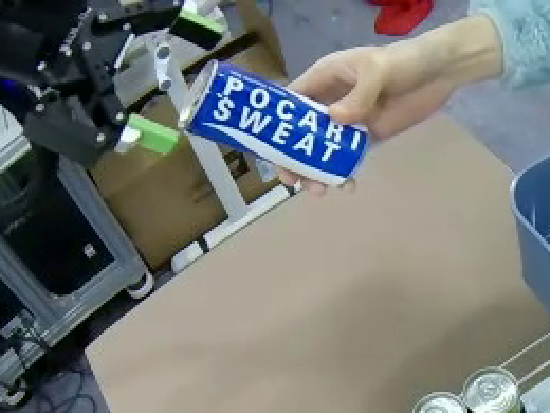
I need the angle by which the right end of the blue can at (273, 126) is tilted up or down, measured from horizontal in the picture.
25 degrees down
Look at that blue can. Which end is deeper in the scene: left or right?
right
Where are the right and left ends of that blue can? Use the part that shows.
(356, 166) and (191, 88)
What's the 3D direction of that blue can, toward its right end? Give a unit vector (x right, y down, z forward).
x=0.86, y=0.39, z=0.34
